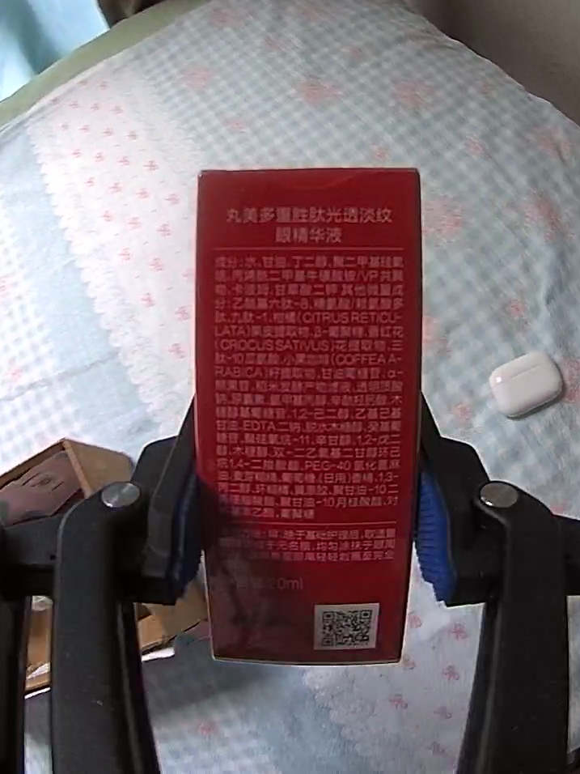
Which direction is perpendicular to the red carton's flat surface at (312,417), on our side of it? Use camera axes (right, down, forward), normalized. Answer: [-0.07, 0.15, -0.99]
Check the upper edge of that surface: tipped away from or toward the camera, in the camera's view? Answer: toward
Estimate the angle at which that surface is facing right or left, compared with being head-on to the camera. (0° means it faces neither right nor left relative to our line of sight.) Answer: 1° left
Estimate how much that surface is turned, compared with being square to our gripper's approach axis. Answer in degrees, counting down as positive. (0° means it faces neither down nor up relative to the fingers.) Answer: -19
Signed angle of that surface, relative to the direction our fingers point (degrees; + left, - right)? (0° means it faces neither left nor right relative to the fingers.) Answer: 3
